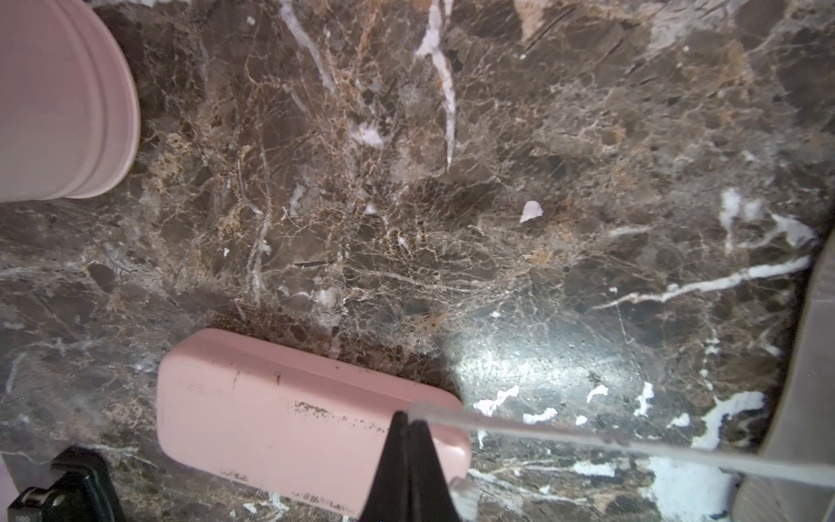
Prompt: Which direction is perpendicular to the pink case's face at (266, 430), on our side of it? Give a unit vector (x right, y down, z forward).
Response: x=-0.05, y=0.25, z=-0.97

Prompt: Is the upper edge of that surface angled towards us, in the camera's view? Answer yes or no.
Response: yes

